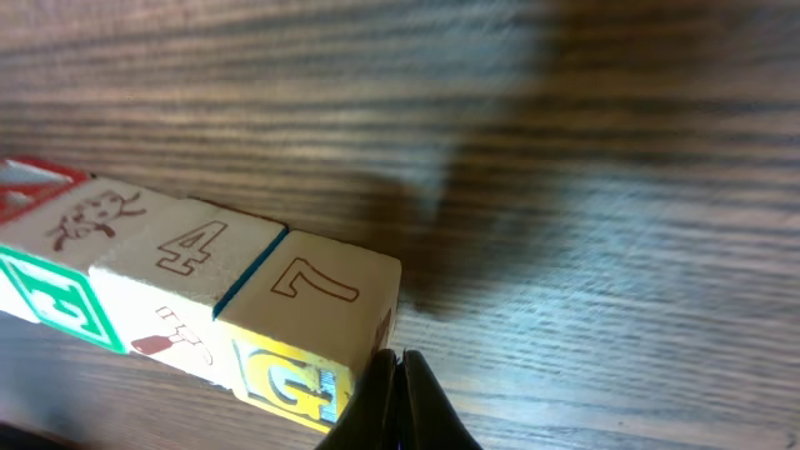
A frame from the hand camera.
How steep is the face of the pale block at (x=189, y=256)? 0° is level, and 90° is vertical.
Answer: 88 degrees
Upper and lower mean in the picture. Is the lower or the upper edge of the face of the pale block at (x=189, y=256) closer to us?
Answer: lower
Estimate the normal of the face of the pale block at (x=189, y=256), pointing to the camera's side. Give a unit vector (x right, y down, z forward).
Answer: x=0.08, y=-0.81, z=-0.58
